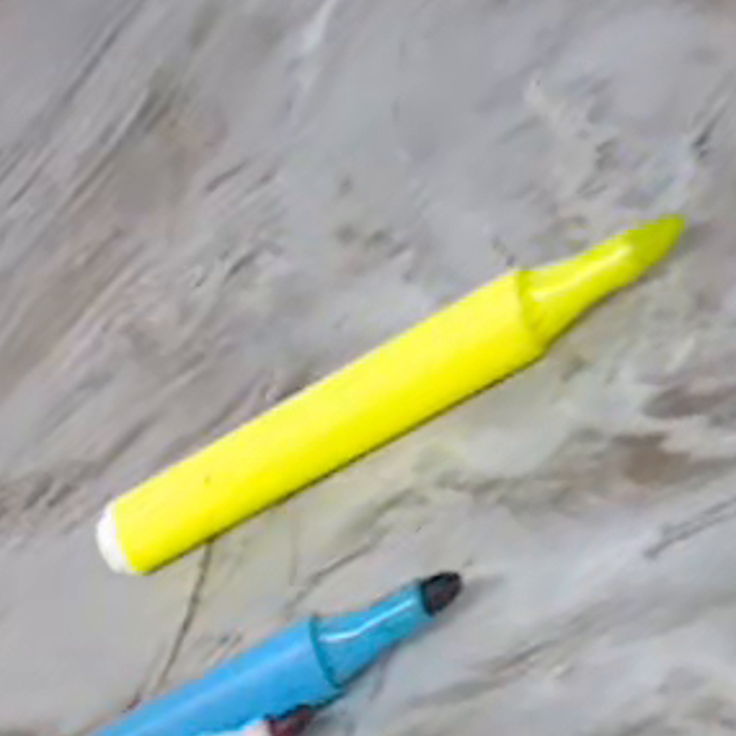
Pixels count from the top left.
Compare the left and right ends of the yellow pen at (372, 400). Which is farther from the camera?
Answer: the left end
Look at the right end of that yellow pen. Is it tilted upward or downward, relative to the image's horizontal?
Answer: upward
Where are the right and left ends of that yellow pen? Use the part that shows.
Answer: (683, 225) and (102, 552)
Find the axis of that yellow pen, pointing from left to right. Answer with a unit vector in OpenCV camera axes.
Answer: x=0.86, y=-0.38, z=-0.33
